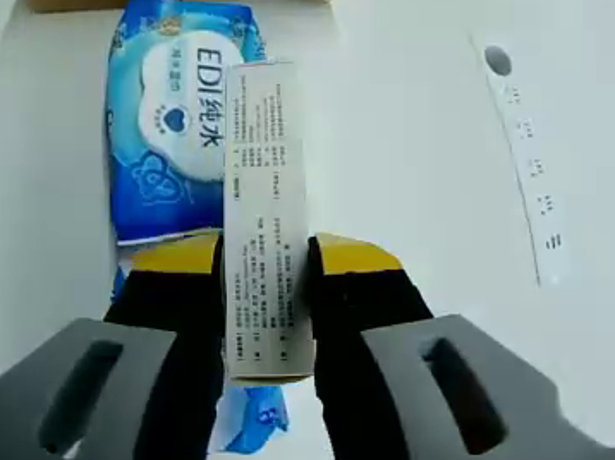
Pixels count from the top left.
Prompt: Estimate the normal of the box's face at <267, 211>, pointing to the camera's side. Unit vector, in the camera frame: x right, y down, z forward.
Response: x=0.04, y=-0.11, z=-0.99

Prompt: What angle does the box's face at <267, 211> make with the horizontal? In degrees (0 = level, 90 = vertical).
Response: 11 degrees.

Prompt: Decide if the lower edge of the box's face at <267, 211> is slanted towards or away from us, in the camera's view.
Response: Towards.

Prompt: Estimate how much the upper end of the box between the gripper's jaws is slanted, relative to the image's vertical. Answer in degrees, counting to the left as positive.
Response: 1

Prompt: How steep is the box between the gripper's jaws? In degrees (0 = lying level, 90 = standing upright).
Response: 1 degree.

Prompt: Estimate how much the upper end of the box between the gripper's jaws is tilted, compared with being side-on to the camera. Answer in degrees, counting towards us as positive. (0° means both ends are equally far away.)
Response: -9

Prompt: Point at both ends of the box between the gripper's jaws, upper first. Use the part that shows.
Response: <261, 62> and <269, 383>

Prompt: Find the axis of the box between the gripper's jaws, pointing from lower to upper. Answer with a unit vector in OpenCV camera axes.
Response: x=-0.06, y=-0.99, z=0.11

